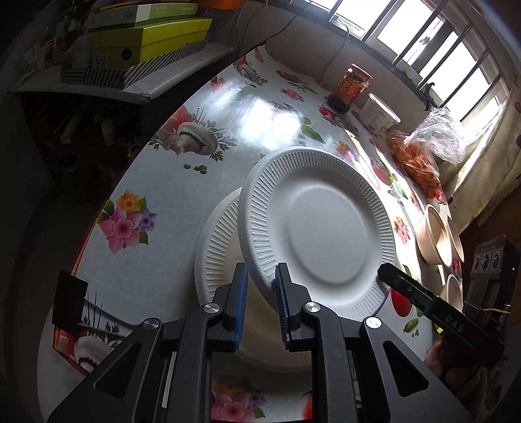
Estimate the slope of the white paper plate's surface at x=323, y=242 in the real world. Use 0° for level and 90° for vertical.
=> 6°
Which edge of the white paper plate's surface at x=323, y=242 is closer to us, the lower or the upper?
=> lower
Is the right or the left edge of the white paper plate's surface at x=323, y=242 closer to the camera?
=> left
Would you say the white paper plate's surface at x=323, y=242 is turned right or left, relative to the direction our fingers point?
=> right
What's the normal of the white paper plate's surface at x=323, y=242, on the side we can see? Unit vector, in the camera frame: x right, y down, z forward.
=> [0.35, -0.39, -0.85]
